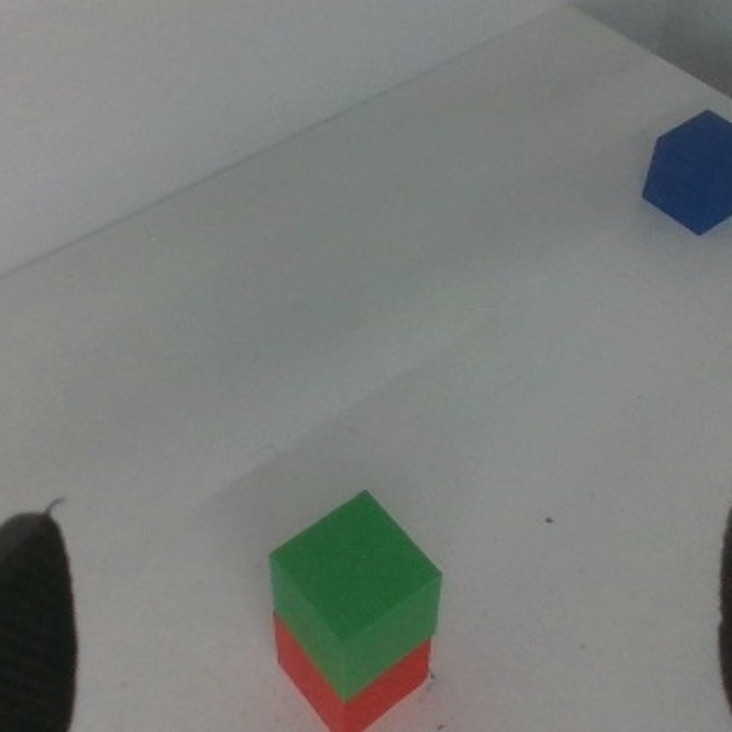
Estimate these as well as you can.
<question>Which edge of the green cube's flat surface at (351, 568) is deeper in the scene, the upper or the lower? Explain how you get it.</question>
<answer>Normal (right, down, forward): (0.02, -0.60, -0.80)
Result: The upper edge.</answer>
